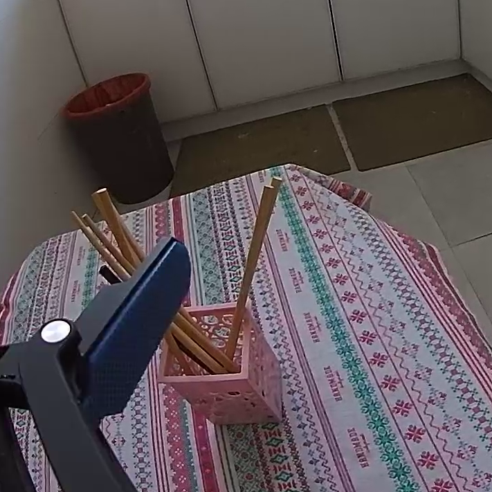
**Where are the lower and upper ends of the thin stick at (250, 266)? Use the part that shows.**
(229, 356) and (274, 176)

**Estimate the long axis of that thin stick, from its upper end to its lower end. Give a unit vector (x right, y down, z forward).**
(-0.24, 0.90, 0.37)

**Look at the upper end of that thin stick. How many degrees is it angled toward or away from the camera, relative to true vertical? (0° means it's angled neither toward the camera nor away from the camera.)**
away from the camera by 14°

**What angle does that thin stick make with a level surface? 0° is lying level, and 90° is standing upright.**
53°

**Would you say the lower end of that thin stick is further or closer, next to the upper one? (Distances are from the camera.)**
further

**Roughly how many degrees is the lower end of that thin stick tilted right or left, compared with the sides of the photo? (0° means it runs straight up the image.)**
left by 14°

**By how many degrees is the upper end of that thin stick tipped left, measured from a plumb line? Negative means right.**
-36

